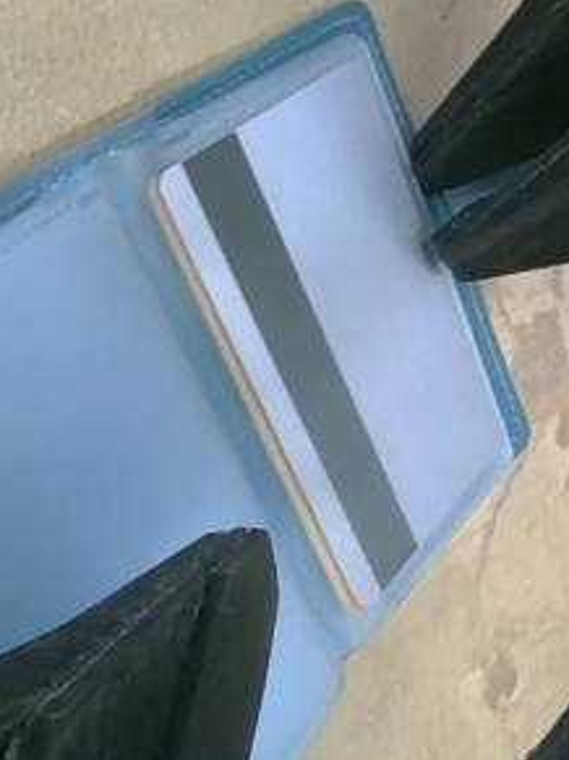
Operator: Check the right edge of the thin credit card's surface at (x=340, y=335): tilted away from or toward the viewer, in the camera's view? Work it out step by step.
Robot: Normal (right, down, forward): [0.72, -0.01, -0.69]
Result: Away from the viewer.
